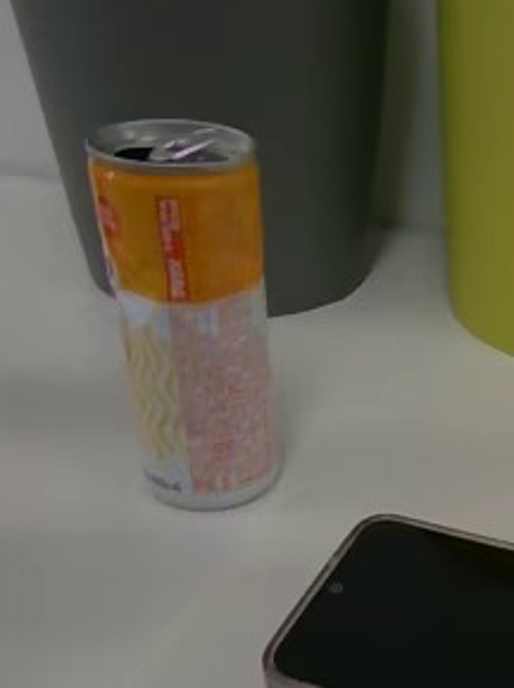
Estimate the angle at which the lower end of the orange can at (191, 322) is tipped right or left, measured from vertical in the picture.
right by 8 deg

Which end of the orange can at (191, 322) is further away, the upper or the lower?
the lower end

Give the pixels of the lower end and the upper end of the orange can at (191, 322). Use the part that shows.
(218, 507) and (163, 120)

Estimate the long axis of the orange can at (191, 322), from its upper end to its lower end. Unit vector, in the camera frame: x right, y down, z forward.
(0.06, 0.90, 0.44)

